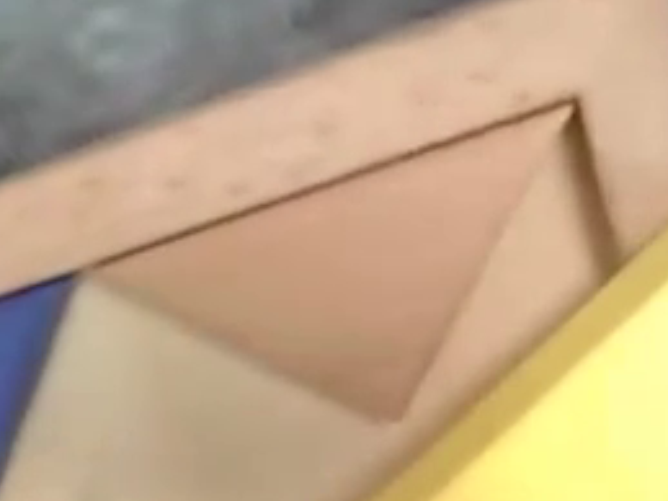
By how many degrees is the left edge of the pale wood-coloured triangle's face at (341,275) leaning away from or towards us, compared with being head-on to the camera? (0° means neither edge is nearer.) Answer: Away by 2 deg.
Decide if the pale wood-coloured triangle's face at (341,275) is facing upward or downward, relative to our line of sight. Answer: Down.
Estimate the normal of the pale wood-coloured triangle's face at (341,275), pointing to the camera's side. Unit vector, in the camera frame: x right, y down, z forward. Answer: (-0.05, 0.33, -0.94)
